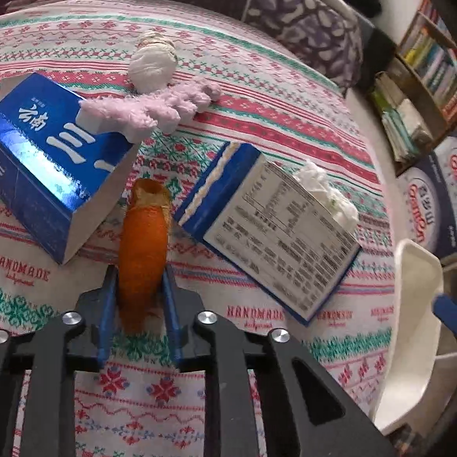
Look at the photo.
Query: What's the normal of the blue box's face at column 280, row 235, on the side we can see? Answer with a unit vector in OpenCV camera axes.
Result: [0.10, 0.07, -0.99]
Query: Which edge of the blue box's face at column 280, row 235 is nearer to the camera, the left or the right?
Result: The left edge.
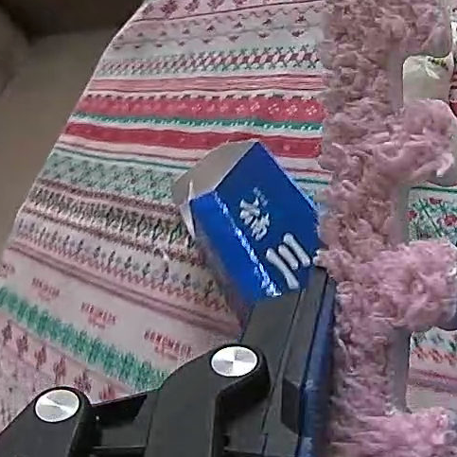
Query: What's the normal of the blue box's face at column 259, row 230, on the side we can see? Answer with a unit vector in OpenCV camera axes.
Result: [-0.57, -0.40, -0.72]
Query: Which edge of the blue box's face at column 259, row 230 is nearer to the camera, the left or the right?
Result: The right edge.
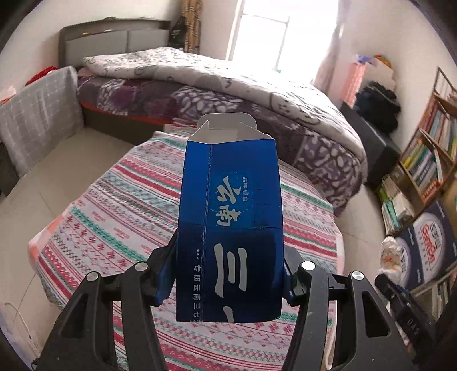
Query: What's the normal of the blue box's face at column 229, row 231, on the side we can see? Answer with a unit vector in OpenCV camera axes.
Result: [-0.03, -0.30, -0.95]
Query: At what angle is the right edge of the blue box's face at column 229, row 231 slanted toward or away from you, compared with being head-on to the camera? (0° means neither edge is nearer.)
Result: 1 degree toward me.
